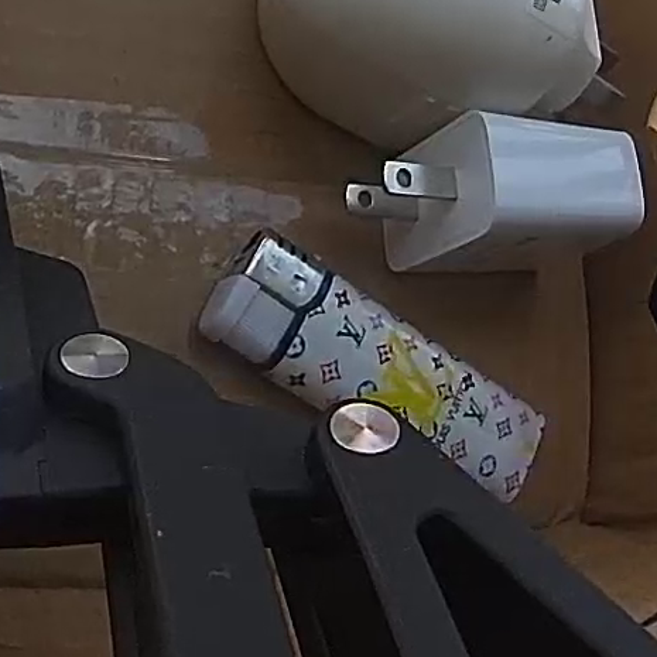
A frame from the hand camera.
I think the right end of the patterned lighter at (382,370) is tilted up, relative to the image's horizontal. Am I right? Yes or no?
No
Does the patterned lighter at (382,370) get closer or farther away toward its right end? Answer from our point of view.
Farther away
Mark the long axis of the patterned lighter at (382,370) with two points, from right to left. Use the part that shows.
(544,454) and (218,279)
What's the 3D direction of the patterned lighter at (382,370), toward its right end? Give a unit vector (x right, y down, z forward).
[0.79, 0.45, 0.42]
